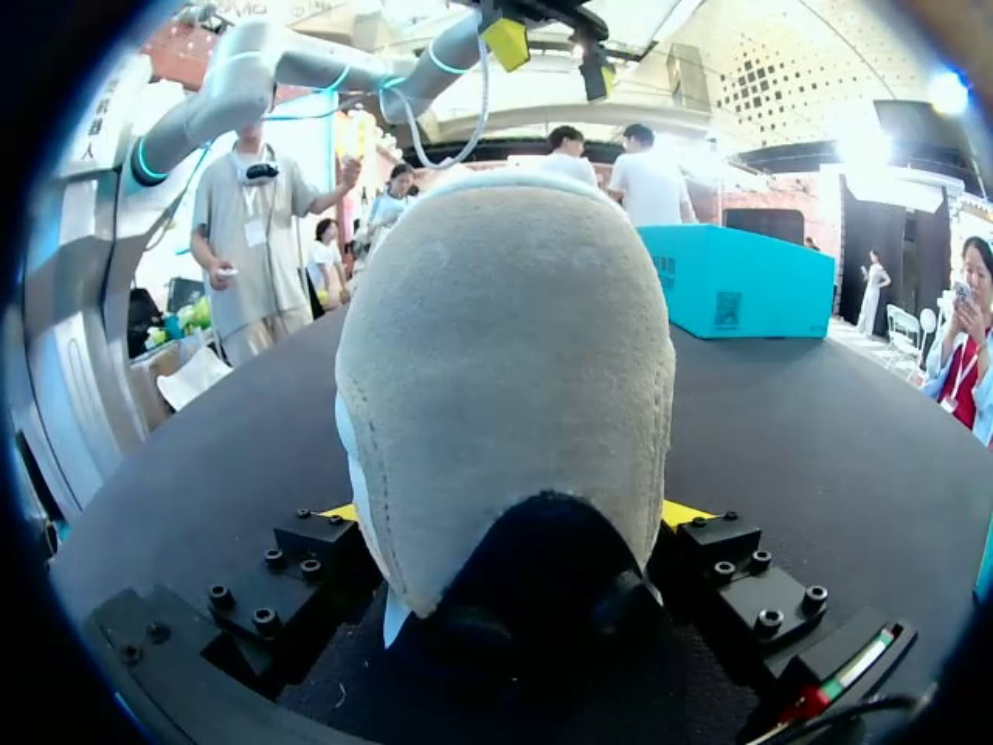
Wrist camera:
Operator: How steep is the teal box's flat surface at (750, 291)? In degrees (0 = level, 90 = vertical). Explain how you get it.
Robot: Normal (right, down, forward): (0.00, 0.39, -0.92)
Up: (-0.07, -0.92, -0.39)
Result: 90°
